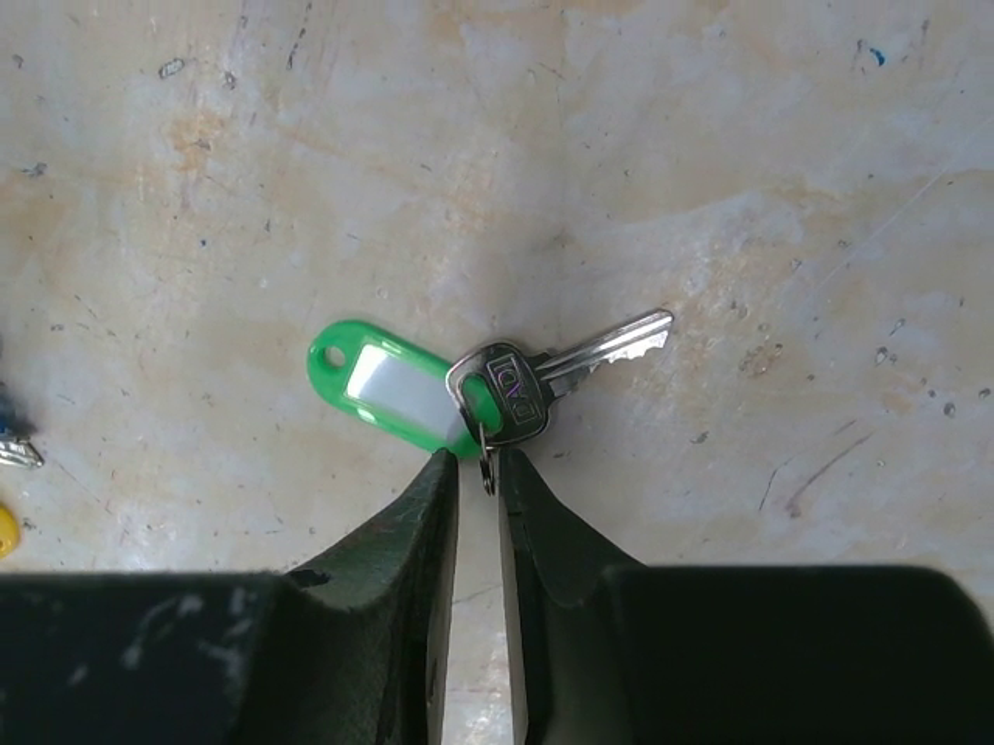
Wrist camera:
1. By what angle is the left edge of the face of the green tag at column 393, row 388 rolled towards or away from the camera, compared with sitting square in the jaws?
Away from the camera by 5 degrees.
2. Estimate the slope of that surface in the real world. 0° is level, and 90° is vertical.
2 degrees.
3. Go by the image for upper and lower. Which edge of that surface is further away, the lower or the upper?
The lower edge.
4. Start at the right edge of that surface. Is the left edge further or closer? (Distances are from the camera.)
Further.
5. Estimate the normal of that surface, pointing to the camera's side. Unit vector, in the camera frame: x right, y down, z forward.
x=-0.07, y=0.32, z=-0.94
